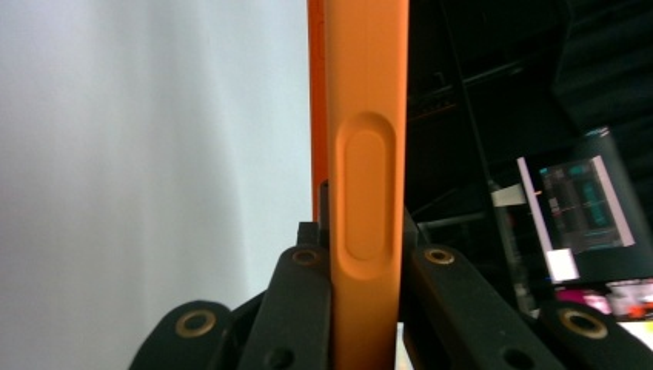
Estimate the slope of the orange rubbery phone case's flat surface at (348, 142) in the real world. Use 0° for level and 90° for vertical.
69°
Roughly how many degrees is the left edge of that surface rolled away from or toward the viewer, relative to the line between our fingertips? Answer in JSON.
{"direction": "away", "degrees": 2}
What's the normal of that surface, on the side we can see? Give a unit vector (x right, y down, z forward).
[-0.02, 0.25, -0.97]
